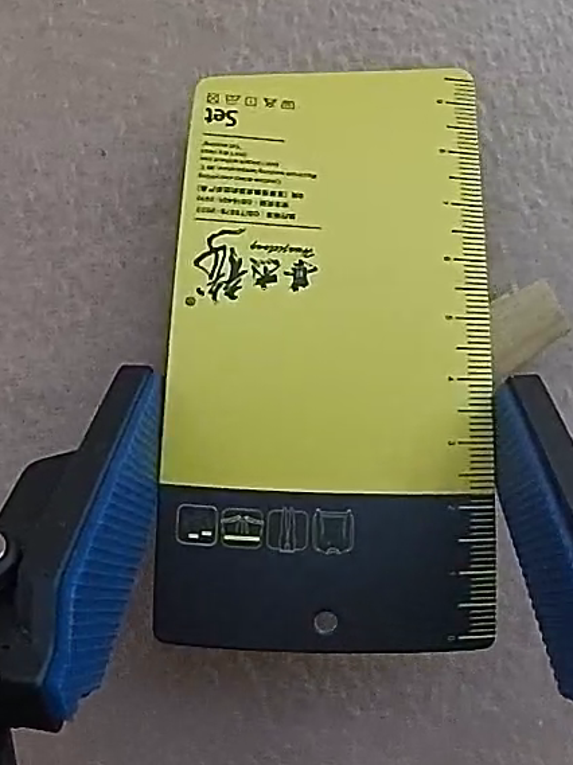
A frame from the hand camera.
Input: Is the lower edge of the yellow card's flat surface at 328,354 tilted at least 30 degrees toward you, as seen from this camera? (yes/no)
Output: No.
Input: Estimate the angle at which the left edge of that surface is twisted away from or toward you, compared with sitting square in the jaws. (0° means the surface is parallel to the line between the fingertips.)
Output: Toward me by 3 degrees.
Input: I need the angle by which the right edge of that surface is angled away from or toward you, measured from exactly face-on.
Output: Away from me by 4 degrees.
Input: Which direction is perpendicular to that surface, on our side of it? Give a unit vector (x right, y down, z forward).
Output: (0.01, -0.20, -0.98)
